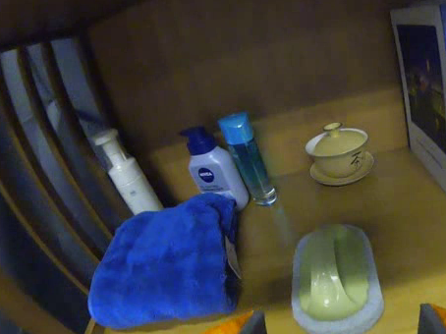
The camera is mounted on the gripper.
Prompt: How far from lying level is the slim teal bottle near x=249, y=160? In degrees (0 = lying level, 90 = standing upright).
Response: 86 degrees

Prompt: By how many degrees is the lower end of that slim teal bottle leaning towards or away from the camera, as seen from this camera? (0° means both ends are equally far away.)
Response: 28 degrees away from the camera

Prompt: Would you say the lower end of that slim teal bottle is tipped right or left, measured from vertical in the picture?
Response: right

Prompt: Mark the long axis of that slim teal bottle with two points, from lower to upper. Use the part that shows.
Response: x=268, y=204 and x=230, y=115

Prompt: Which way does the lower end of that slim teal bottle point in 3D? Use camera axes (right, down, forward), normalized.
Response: [0.36, 0.82, 0.45]

